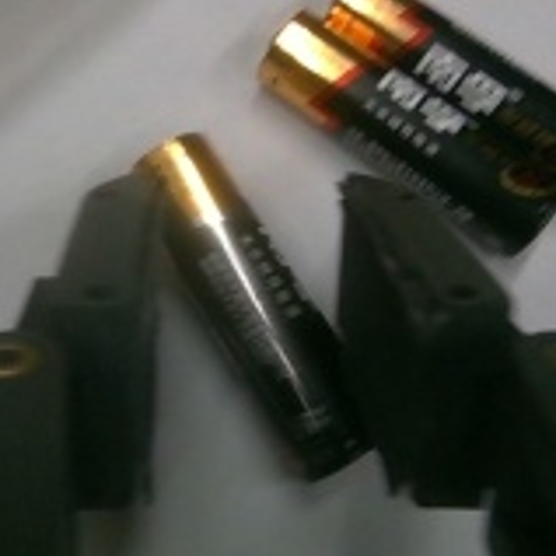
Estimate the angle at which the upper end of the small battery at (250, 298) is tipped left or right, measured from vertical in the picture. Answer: 29 degrees left
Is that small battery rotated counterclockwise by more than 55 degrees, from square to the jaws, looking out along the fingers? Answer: no
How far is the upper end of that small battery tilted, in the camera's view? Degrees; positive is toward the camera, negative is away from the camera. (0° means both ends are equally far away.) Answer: -5
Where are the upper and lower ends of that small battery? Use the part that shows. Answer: (163, 143) and (345, 466)
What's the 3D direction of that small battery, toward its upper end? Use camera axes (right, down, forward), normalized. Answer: (-0.49, -0.87, 0.09)
